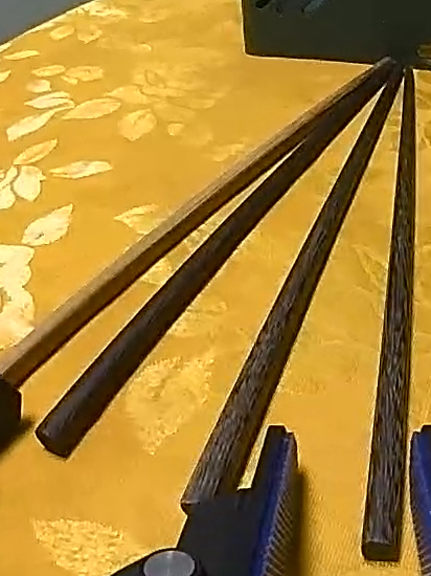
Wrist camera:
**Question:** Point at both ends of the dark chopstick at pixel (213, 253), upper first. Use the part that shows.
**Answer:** (391, 66) and (47, 449)

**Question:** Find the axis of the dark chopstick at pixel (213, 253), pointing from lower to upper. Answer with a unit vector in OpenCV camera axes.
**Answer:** (0.49, -0.59, 0.64)

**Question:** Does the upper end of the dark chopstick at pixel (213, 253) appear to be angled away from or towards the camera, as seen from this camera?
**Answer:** Away from the camera

